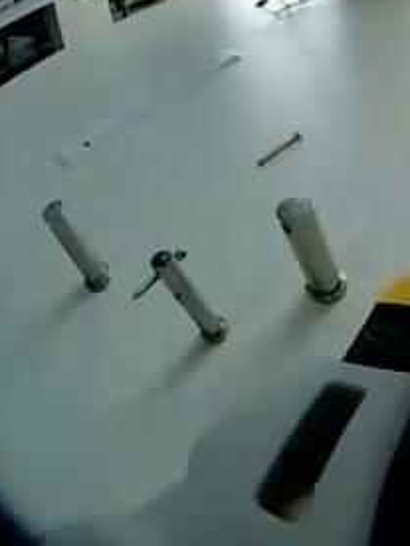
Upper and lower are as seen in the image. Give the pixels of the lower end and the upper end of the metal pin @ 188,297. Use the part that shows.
223,339 and 156,253
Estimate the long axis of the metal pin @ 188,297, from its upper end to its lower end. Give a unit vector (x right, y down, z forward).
(0.41, 0.62, 0.67)
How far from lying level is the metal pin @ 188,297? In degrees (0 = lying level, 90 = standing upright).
89 deg
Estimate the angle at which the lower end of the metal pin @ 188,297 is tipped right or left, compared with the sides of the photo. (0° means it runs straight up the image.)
right by 38 deg
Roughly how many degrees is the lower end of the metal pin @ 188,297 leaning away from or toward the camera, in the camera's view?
away by 44 deg
